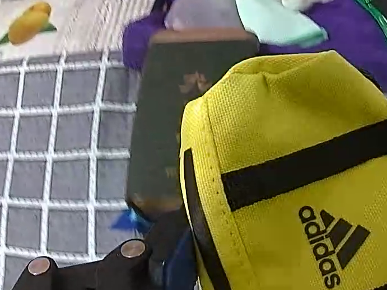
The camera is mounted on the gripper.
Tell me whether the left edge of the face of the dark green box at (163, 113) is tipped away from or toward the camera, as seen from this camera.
away

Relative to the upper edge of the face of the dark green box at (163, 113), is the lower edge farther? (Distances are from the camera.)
no

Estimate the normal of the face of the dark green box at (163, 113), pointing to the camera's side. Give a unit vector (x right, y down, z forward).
[-0.19, -0.44, -0.88]

